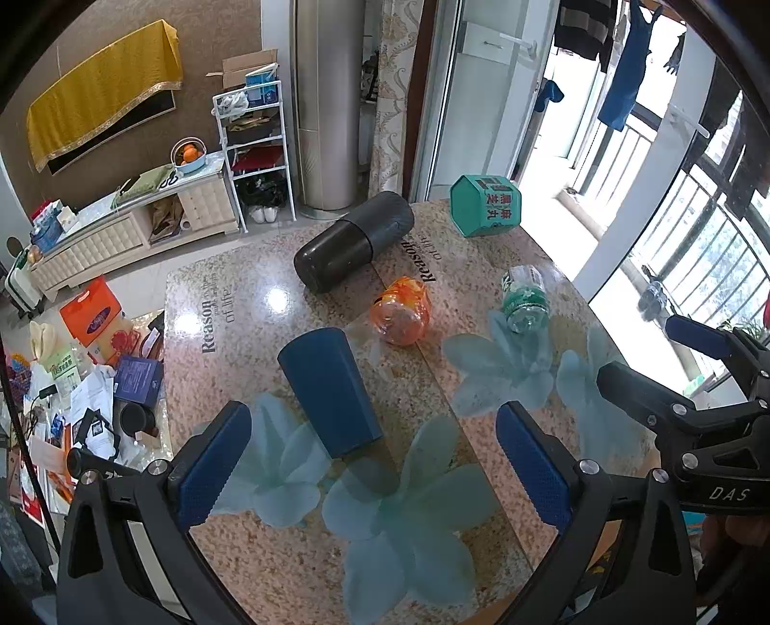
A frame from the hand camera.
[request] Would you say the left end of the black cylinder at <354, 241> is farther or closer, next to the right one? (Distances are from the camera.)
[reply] Closer
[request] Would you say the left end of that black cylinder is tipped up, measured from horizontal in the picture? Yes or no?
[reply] No
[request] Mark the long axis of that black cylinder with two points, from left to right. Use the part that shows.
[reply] <301, 280> and <408, 204>
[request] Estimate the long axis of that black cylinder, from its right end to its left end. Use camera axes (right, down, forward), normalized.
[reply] x=-0.68, y=0.62, z=-0.39
